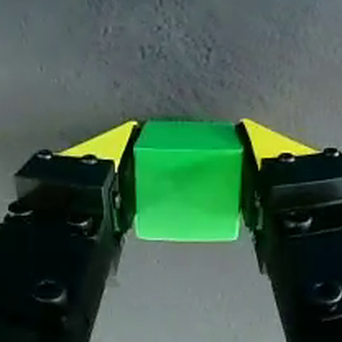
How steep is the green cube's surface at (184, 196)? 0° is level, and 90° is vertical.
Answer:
3 deg
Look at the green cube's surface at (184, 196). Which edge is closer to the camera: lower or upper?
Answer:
The upper edge
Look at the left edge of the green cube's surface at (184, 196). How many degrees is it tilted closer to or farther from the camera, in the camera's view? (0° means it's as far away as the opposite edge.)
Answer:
Farther from the camera by 1 deg
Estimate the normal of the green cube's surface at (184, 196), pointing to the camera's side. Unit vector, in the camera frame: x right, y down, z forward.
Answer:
[-0.05, 0.40, -0.91]
